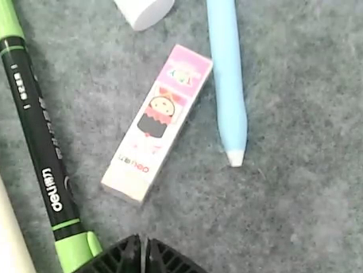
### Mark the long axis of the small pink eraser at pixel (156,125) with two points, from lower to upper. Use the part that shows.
(120,196) and (194,50)

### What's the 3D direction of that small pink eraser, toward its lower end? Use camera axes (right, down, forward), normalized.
(-0.42, 0.85, -0.31)

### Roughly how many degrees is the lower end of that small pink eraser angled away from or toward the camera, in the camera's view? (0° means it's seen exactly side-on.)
18° toward the camera

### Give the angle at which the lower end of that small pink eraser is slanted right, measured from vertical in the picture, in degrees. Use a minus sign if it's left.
-27

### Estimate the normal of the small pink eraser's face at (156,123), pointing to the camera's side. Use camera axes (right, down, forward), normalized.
(0.13, -0.28, -0.95)

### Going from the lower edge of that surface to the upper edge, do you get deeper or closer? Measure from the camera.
deeper

